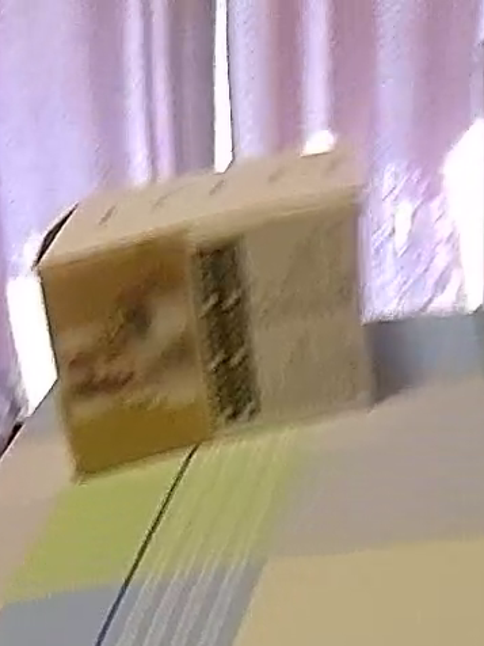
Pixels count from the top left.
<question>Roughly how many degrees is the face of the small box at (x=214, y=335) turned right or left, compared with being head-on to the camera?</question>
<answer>1° left</answer>
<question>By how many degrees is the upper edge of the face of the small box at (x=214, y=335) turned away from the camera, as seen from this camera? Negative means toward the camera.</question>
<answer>-21</answer>
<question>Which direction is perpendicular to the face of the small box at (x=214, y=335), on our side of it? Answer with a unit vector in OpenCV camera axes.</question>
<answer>x=0.01, y=0.34, z=-0.94</answer>
